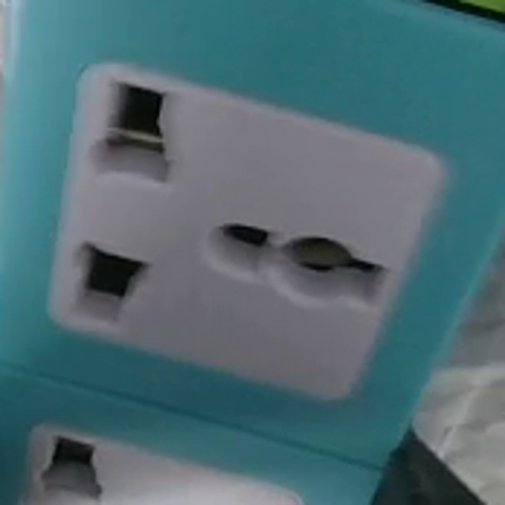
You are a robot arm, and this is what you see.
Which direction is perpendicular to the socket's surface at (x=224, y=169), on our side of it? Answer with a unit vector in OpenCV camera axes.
[-0.14, 0.58, -0.80]
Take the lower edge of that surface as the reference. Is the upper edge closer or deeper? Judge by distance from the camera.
closer
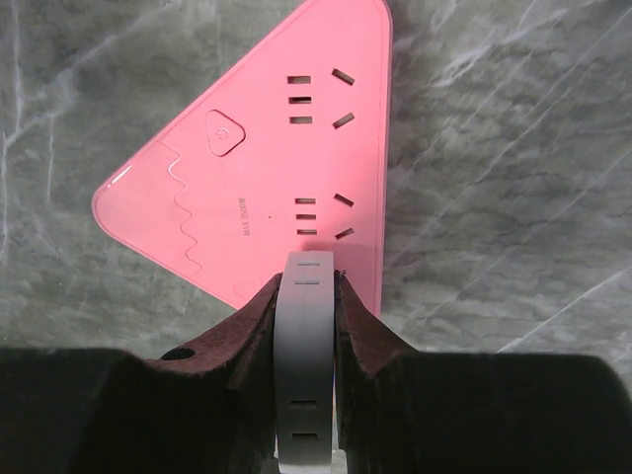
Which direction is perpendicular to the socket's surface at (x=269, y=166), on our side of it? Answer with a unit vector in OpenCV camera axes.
[-0.13, 0.44, -0.89]
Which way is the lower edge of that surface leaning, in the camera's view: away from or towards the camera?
away
